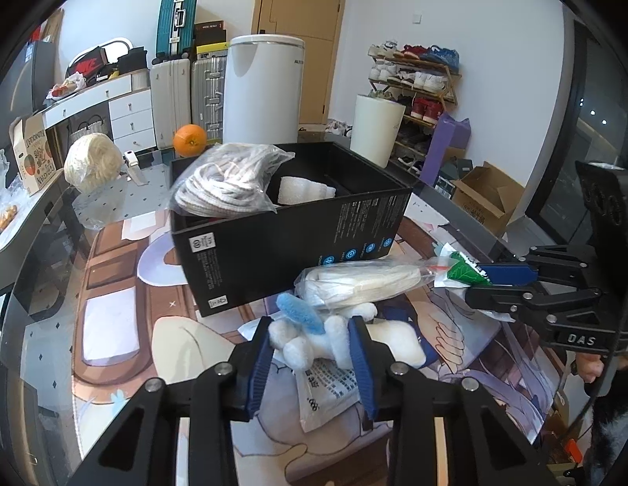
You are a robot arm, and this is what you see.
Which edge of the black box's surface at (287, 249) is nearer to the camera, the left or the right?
The left edge.

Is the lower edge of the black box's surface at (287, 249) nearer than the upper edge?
No.

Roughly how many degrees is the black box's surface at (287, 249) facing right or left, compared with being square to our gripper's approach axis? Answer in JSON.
{"direction": "right", "degrees": 33}

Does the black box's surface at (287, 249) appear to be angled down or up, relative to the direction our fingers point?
Down.

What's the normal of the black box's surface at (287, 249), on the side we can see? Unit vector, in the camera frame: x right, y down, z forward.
[0.49, 0.59, -0.64]

